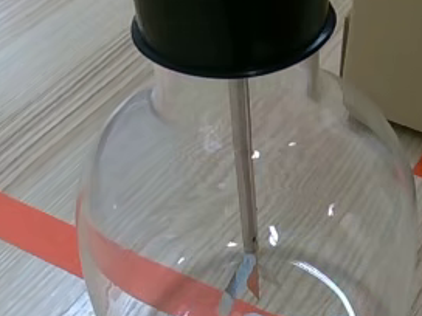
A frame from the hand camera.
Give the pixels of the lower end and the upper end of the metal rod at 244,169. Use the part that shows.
250,253 and 238,79

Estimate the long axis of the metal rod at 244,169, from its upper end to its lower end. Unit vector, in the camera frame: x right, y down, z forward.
(0.09, 0.94, 0.33)

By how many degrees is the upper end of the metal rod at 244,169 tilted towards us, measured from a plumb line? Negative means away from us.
-20

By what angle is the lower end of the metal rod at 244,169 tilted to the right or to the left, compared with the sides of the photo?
To the right by 4°

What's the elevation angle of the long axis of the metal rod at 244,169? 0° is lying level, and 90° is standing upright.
70°

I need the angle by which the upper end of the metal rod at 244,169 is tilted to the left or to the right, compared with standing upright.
To the left by 1°

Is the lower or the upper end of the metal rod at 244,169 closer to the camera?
The upper end

